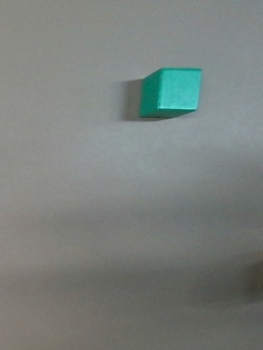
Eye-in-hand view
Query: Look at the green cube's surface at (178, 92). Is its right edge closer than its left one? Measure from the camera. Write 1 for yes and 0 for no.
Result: 0
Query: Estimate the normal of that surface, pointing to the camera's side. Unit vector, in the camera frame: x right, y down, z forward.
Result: x=0.42, y=-0.04, z=-0.91
